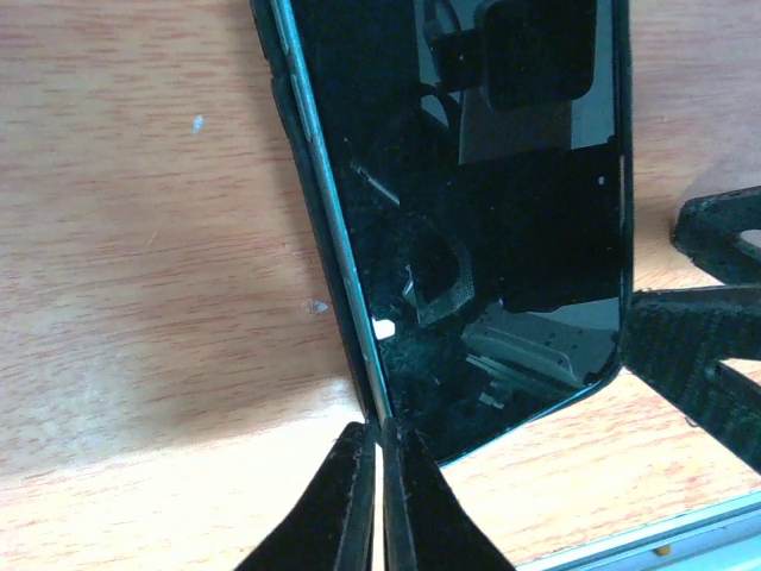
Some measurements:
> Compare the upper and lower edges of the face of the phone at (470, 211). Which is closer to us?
the upper edge
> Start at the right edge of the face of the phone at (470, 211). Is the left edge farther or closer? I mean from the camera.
closer
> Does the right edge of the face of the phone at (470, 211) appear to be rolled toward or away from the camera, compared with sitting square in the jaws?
away from the camera
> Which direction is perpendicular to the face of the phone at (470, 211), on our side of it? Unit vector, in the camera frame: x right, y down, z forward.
[0.31, 0.28, -0.91]
